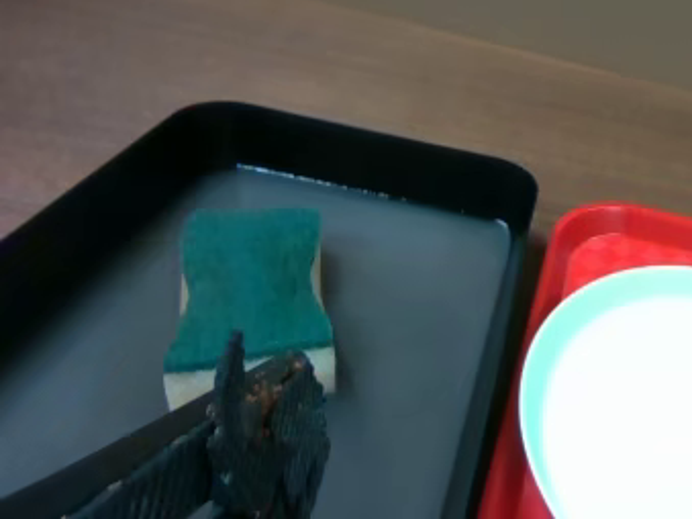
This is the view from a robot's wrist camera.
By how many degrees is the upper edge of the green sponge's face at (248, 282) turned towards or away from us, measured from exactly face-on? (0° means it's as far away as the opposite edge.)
away by 48 deg
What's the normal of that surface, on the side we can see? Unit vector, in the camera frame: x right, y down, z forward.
x=0.00, y=-0.76, z=-0.65
